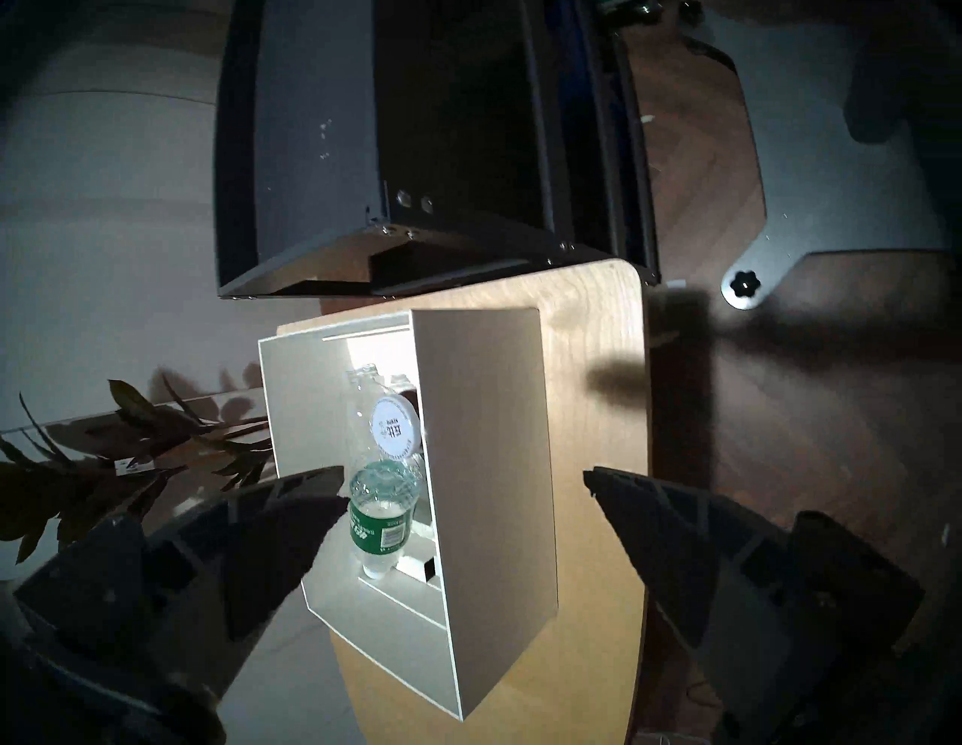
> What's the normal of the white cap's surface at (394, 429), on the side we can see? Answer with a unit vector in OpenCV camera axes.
[-0.59, 0.12, -0.80]
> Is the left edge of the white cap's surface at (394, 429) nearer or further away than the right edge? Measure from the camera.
Further away
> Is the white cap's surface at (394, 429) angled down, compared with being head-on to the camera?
Yes
